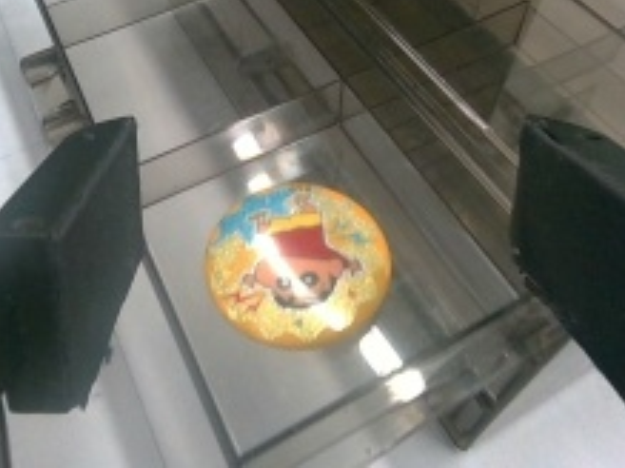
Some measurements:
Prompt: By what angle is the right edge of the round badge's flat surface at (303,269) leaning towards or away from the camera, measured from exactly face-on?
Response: Away by 2 deg.

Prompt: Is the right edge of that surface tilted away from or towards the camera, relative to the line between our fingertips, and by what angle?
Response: Towards by 1 deg.

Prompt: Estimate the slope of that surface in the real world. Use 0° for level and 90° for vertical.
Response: 3 deg.

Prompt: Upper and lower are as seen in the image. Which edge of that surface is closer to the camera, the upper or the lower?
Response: Lower.

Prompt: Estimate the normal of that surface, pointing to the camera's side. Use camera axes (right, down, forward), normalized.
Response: x=0.05, y=-0.46, z=-0.89

